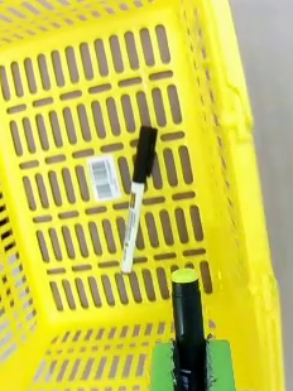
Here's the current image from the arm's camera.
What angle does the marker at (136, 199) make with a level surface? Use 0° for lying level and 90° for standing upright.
2 deg
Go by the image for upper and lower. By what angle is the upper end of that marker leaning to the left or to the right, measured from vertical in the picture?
10 deg right
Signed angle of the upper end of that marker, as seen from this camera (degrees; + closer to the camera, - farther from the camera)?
17
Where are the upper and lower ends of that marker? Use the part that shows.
(149, 126) and (124, 273)
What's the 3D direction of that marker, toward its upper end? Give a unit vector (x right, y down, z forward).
(0.17, -0.95, -0.27)
